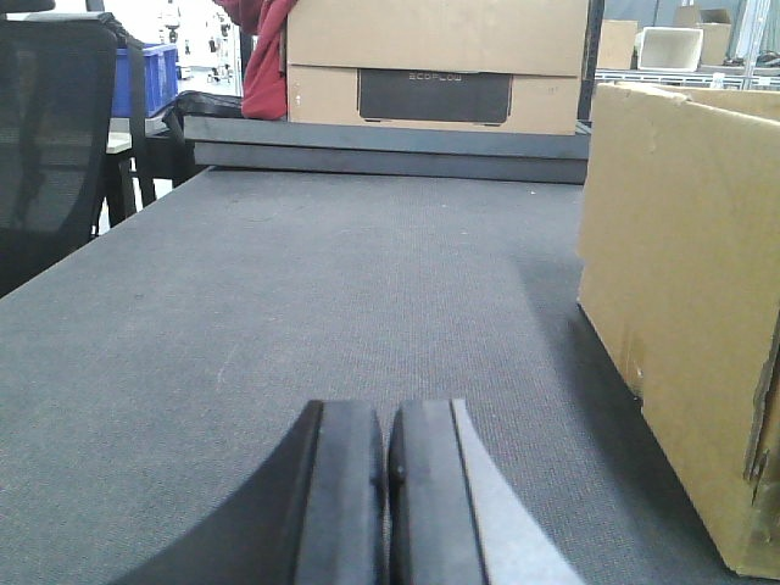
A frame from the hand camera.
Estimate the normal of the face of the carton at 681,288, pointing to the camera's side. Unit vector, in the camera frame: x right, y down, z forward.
x=-1.00, y=0.01, z=0.06
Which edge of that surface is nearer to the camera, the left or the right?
right
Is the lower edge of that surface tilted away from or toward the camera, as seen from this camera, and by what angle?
away by 2 degrees
